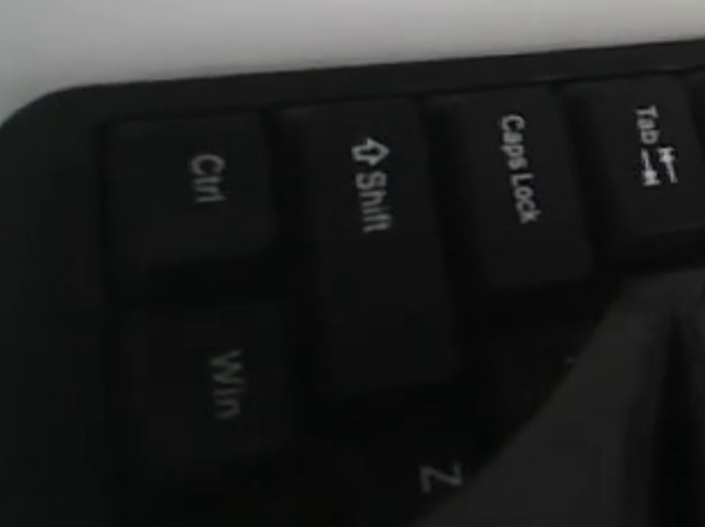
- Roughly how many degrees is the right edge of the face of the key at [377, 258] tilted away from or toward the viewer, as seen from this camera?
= away by 5 deg
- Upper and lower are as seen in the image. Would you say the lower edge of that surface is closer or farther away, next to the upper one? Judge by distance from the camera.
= closer
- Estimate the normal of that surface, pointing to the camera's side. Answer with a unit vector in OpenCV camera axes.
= [0.07, -0.33, -0.94]
